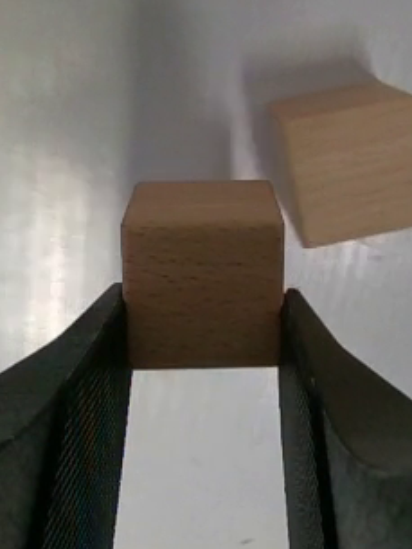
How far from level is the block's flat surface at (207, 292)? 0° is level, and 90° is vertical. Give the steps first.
Normal (right, down, forward): [-0.03, 0.33, -0.94]
Up: [0.03, 0.37, -0.93]
Result: 4 degrees
